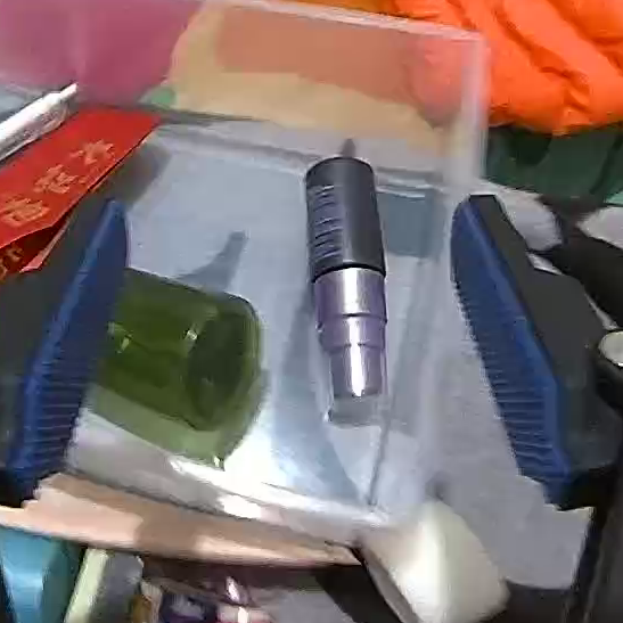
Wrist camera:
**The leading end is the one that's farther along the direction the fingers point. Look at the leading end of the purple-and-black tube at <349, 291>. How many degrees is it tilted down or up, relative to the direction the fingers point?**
42° up

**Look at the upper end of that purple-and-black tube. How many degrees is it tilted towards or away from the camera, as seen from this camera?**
12° away

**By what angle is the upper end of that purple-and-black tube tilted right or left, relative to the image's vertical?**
5° left

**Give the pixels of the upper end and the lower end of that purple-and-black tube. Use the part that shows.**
<337, 157> and <361, 424>

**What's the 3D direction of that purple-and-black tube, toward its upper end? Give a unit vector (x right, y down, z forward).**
x=-0.07, y=-0.98, z=0.18

